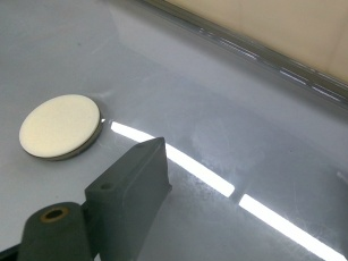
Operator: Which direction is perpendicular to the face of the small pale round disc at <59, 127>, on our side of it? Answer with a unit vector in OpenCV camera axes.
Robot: [-0.16, -0.51, -0.84]
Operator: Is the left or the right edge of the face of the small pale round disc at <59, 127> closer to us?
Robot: the right edge
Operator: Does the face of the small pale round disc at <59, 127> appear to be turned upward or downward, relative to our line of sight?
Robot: upward
